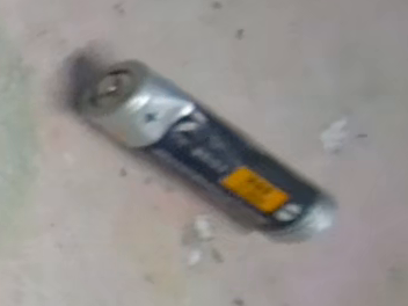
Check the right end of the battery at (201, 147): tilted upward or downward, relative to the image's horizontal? down
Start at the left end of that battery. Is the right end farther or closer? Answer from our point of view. farther
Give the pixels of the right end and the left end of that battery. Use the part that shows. (321, 233) and (95, 72)
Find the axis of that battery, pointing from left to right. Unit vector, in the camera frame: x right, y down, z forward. [0.55, 0.52, 0.65]
